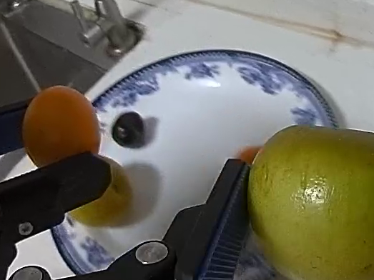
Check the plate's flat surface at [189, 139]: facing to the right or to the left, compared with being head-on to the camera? Left.
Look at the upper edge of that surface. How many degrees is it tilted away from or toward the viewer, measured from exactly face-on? Away by 38°.
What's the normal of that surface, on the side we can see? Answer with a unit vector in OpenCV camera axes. [-0.32, -0.58, -0.75]
